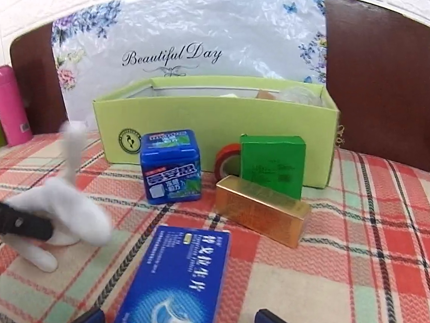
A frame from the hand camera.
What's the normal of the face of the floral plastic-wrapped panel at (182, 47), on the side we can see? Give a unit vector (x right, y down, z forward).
x=-0.26, y=0.37, z=-0.89
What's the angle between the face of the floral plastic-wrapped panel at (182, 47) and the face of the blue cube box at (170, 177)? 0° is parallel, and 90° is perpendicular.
24 degrees
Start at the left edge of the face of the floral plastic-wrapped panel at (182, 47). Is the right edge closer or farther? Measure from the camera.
closer
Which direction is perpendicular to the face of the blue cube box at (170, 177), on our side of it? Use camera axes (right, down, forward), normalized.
x=0.15, y=0.42, z=-0.90
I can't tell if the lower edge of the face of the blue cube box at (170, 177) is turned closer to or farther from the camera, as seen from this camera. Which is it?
farther from the camera
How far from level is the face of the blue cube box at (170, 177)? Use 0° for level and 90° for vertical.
90 degrees
